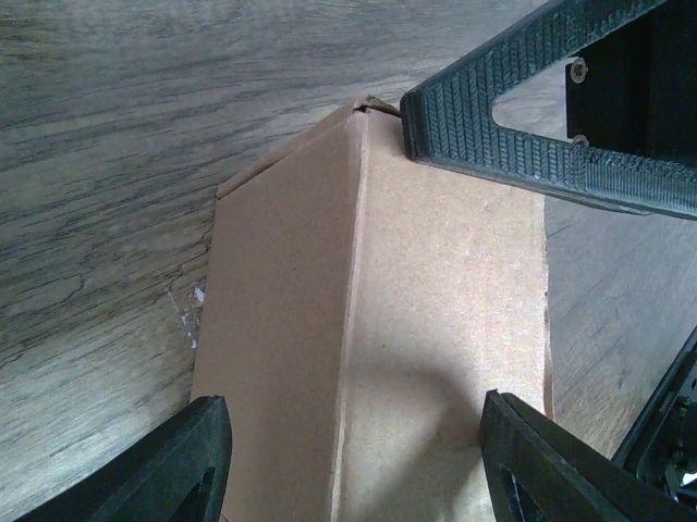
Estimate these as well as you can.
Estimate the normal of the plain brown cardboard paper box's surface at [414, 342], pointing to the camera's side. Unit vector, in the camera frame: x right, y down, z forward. [0.45, -0.11, -0.89]
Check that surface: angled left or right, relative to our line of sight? Right
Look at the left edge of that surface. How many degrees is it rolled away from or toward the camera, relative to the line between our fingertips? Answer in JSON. {"direction": "toward", "degrees": 28}
